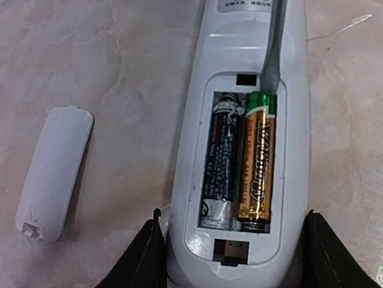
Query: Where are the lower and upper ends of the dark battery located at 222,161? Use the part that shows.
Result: 215,228 and 228,93
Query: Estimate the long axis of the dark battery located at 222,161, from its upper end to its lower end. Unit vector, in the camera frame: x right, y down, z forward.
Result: x=-0.13, y=0.96, z=-0.26
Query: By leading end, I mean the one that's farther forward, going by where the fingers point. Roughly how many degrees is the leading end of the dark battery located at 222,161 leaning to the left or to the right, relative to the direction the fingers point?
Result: Right by 7°
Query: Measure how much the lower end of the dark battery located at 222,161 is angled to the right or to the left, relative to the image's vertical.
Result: Left by 5°
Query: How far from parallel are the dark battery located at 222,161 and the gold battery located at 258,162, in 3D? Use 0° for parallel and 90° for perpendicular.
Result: 1°
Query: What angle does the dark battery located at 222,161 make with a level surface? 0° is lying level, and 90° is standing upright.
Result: 0°
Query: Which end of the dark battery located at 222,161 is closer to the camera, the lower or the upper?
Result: Lower
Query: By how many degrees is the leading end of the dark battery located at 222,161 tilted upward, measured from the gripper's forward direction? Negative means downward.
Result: 36
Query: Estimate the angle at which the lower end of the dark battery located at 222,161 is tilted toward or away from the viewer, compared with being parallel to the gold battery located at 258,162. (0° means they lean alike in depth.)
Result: Toward by 1°
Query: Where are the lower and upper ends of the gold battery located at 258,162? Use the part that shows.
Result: 252,230 and 263,93
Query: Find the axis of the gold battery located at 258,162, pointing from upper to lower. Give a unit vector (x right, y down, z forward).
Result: x=-0.15, y=0.96, z=-0.25
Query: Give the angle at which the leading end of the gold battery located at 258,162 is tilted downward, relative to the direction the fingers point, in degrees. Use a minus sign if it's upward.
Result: -37
